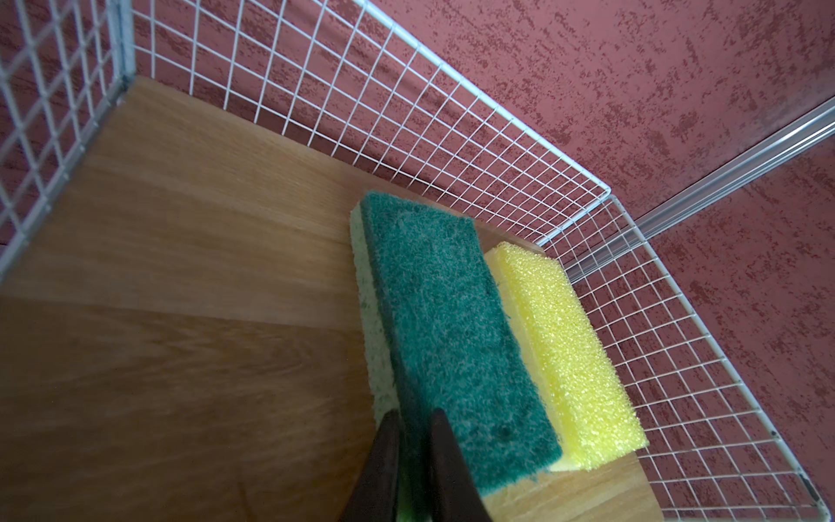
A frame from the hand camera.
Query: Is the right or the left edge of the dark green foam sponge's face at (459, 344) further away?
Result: the right edge
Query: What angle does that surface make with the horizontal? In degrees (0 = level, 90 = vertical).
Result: 5°
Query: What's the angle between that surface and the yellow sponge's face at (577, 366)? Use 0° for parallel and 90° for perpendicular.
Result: 3°
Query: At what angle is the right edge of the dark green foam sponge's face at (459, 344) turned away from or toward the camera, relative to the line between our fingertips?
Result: 30° away from the camera
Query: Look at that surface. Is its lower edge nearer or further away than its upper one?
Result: nearer
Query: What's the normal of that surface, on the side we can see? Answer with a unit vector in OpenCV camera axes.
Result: x=0.52, y=-0.51, z=-0.68
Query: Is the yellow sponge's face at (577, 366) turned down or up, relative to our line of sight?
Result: up
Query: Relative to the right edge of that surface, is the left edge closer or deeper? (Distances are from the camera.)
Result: closer
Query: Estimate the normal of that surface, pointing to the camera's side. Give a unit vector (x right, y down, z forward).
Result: x=0.56, y=-0.52, z=-0.65
